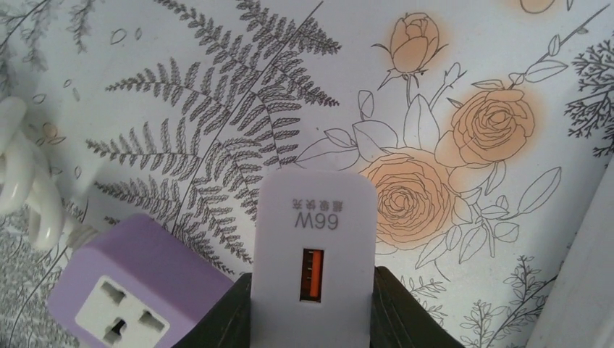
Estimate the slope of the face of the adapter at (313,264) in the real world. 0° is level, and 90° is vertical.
23°
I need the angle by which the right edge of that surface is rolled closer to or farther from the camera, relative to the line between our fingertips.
1° farther from the camera
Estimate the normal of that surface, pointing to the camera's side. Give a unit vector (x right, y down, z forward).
[-0.02, -0.08, -1.00]
